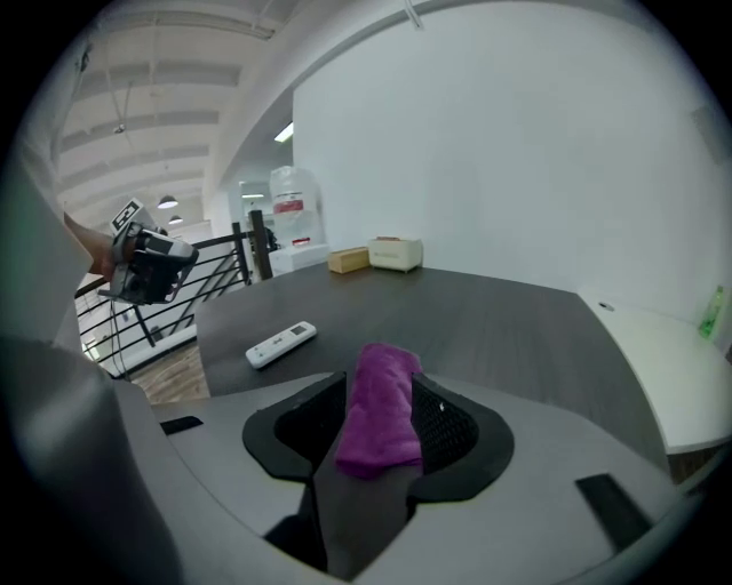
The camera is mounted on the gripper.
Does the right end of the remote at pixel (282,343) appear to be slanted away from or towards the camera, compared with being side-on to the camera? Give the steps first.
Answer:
Ends: right (314,325); left (248,362)
Axis, left to right (right, down, forward): x=0.65, y=-0.35, z=0.67
Result: Away from the camera.
